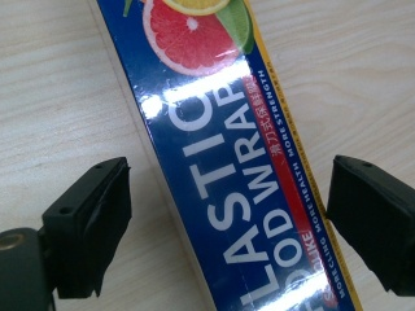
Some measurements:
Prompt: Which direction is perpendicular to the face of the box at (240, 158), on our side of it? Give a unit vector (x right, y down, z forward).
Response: x=0.20, y=-0.04, z=-0.98

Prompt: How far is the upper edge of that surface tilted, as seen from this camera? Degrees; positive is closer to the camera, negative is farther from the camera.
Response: -2

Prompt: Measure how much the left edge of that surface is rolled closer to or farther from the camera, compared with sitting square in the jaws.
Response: closer by 10 deg

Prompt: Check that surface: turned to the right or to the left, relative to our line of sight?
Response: right

